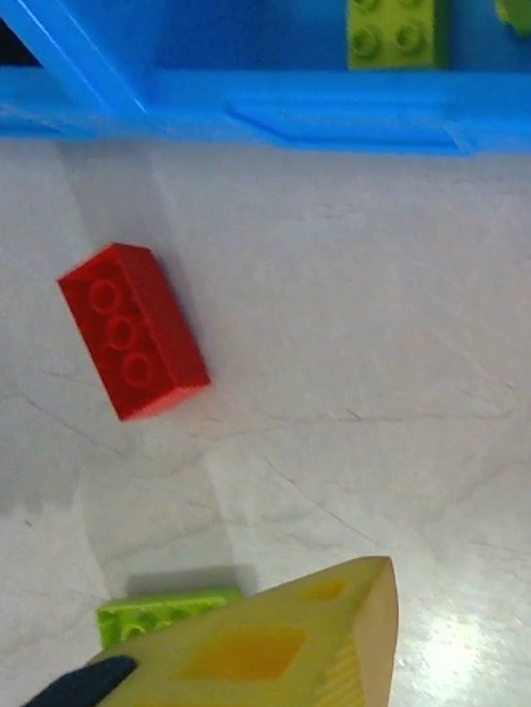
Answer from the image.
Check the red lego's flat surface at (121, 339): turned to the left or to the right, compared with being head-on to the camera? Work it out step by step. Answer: Normal (right, down, forward): [-0.51, -0.01, -0.86]
Result: To the left
